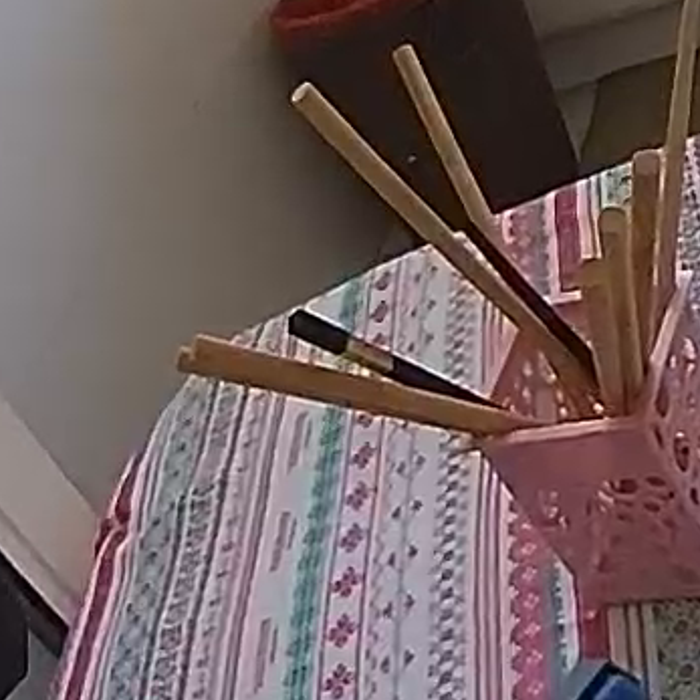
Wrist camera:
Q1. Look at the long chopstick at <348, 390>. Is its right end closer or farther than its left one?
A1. farther

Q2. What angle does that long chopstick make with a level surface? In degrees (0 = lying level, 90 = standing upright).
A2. 52°

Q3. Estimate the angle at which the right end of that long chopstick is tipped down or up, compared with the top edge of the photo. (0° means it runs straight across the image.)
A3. 13° down

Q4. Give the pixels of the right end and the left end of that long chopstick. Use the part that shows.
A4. <521, 427> and <179, 350>

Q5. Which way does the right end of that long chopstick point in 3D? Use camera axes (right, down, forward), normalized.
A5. [0.90, 0.20, 0.39]

